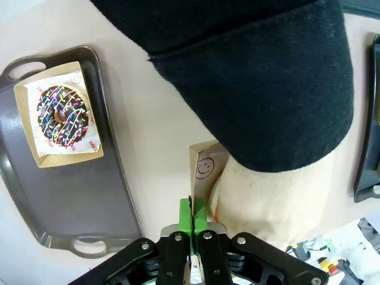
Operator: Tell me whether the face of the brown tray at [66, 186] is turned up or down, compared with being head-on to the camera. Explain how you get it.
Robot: Normal (right, down, forward): (0.05, 0.37, -0.93)
Result: down
